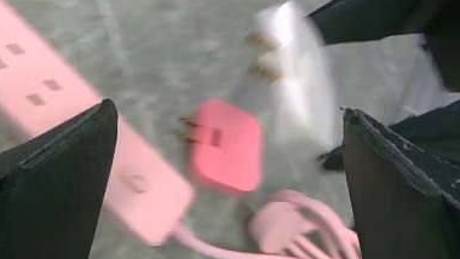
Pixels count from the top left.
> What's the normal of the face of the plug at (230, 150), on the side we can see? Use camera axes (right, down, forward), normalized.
x=0.59, y=-0.33, z=-0.74
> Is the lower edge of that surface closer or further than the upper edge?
closer
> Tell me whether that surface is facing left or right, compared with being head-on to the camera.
right
